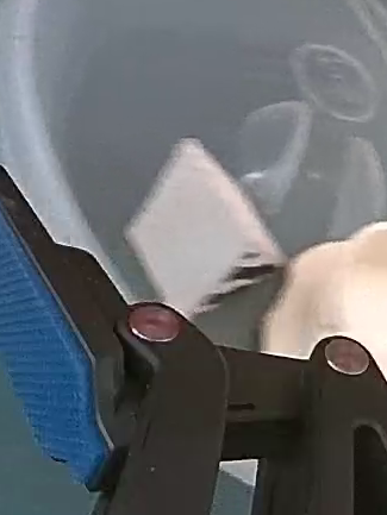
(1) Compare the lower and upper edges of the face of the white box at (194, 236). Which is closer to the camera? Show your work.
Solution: Normal (right, down, forward): [-0.66, 0.28, -0.70]
Result: The upper edge.
